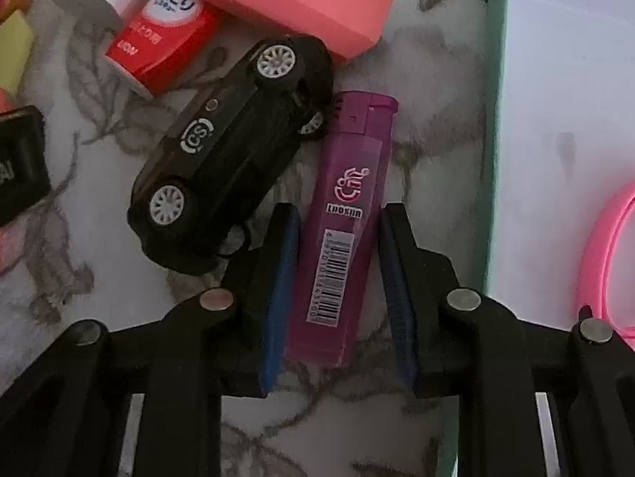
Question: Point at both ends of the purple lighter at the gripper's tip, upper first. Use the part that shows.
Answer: x=369, y=91 and x=312, y=365

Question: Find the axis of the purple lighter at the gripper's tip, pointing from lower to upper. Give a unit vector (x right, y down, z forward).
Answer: (0.21, -0.98, 0.04)

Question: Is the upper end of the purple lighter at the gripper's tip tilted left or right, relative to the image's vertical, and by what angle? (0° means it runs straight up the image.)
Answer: Right by 12 deg

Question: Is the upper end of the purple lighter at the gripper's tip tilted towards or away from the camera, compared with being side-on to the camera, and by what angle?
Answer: Away from the camera by 4 deg

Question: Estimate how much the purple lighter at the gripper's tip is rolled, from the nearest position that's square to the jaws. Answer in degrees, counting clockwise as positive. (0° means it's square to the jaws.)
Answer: 14

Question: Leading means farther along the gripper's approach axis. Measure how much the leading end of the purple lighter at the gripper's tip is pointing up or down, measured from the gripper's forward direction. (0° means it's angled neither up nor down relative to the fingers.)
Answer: Up by 55 deg

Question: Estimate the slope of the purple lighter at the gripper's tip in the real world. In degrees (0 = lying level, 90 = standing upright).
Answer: 0 deg

